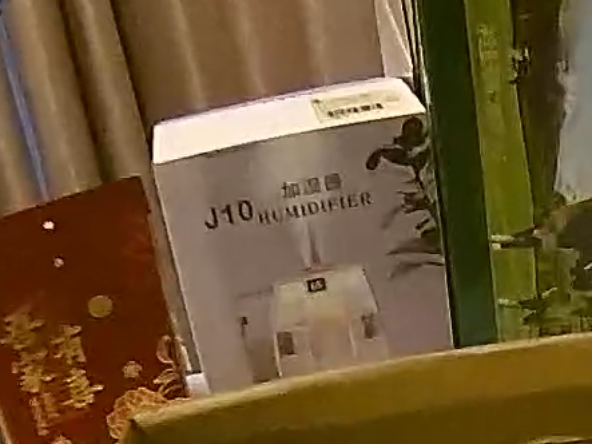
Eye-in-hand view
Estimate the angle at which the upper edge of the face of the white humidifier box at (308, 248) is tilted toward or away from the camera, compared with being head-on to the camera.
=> Toward by 17°.
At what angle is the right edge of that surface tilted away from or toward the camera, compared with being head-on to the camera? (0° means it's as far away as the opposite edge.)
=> Away by 7°.
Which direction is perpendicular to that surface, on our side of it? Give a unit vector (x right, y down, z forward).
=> [0.10, 0.26, -0.96]
